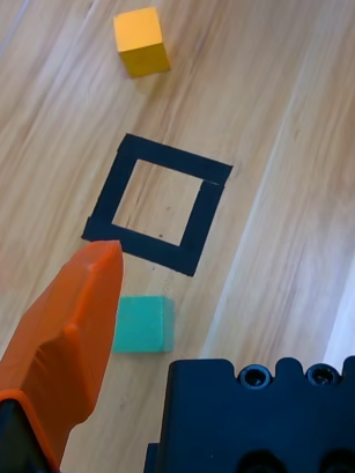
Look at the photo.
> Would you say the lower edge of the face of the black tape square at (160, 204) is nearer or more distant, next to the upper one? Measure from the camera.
nearer
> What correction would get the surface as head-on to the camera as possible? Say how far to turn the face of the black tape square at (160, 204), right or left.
turn it 13 degrees right
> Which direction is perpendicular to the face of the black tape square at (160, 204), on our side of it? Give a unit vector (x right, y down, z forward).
(-0.17, -0.23, -0.96)
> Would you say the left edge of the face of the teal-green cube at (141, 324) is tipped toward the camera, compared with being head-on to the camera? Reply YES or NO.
NO
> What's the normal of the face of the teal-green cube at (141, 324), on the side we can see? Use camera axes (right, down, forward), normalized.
(-0.18, -0.22, -0.96)
